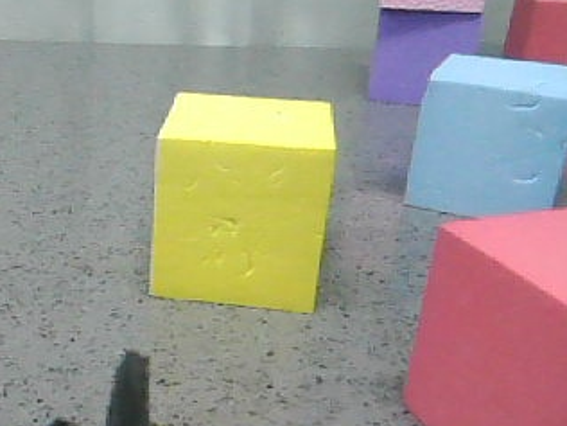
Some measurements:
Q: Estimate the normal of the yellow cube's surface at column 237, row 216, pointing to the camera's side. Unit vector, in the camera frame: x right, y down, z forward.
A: [-0.03, 0.36, -0.93]
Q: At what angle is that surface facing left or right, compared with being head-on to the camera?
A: 5 deg left
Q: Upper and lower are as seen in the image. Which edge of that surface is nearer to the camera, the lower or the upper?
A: upper
